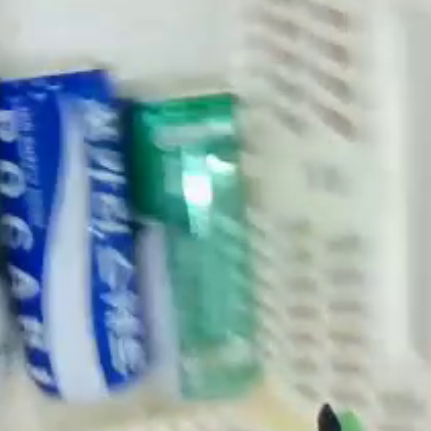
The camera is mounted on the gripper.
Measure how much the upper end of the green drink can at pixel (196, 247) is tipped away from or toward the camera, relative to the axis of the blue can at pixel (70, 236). 5 deg toward the camera
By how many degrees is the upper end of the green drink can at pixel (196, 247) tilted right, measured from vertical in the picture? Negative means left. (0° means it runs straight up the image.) -6
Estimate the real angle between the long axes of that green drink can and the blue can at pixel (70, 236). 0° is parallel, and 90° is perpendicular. 5 deg
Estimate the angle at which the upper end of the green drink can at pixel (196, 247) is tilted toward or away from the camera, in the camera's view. 20 deg toward the camera
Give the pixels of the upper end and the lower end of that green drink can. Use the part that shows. (179, 95) and (211, 398)
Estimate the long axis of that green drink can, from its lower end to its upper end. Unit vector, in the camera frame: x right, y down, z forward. (-0.09, -0.95, -0.29)
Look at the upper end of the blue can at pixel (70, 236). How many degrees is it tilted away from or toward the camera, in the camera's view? 13 deg toward the camera
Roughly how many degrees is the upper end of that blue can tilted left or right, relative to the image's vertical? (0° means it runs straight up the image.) 9 deg left
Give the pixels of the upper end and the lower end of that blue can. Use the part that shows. (46, 73) and (98, 399)
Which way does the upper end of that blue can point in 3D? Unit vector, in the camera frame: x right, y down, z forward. (-0.11, -0.97, -0.21)
